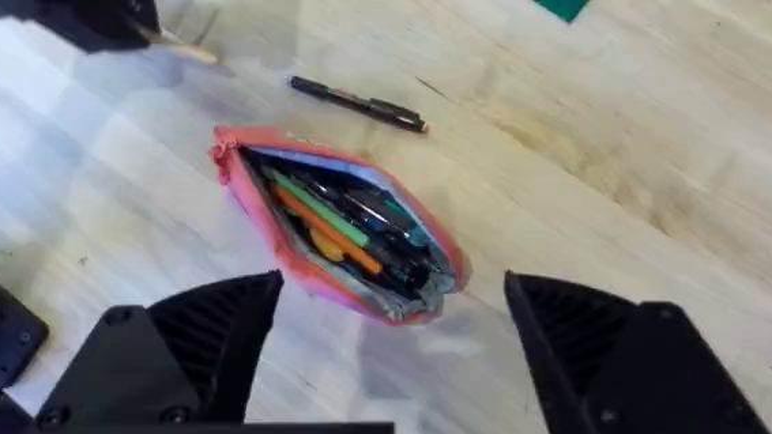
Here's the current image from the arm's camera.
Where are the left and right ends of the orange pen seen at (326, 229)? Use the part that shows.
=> (271, 186) and (380, 271)
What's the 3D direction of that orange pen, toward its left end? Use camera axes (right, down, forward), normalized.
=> [-0.78, -0.59, 0.23]
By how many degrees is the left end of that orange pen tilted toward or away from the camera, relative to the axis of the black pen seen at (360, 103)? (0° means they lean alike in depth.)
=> Away from the camera by 2 degrees.
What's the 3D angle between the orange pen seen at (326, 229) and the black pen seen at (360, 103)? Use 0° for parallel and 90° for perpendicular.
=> 17 degrees.
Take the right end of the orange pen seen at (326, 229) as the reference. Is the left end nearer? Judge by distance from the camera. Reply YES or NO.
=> NO
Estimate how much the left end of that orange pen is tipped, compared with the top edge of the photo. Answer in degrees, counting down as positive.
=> -38
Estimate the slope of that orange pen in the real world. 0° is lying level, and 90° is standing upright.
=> 3 degrees.
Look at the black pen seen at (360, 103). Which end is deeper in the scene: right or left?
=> The left end.
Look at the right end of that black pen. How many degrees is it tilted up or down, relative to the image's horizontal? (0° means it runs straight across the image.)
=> Down by 18 degrees.
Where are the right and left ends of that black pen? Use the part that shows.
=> (429, 125) and (290, 81)
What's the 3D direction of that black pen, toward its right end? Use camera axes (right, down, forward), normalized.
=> [0.93, 0.33, -0.18]
